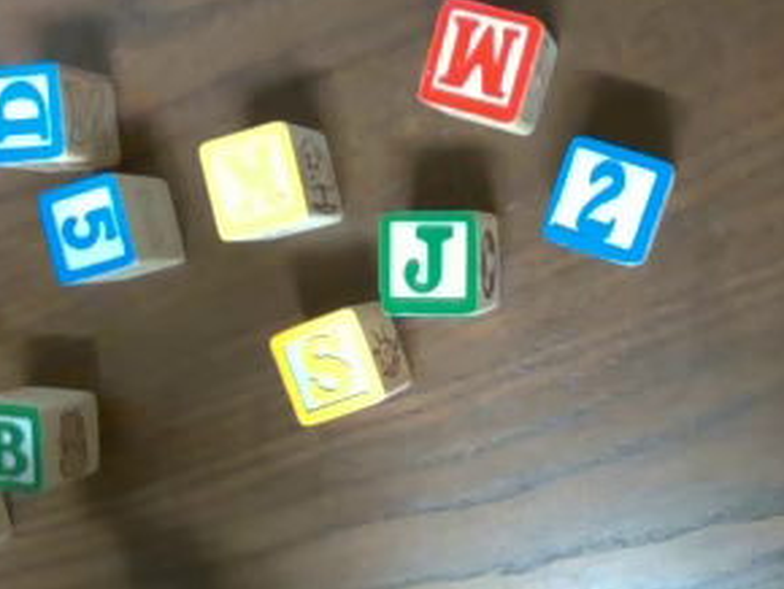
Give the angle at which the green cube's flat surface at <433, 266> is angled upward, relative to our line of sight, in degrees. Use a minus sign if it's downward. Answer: -1
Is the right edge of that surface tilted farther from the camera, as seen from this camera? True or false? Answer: false
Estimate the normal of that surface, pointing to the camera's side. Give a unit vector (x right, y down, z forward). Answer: x=-0.32, y=0.05, z=-0.95
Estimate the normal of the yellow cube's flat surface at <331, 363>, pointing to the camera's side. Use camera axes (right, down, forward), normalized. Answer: x=-0.32, y=0.06, z=-0.94
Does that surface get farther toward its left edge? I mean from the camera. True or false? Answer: true
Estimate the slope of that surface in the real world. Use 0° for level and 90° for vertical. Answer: 0°
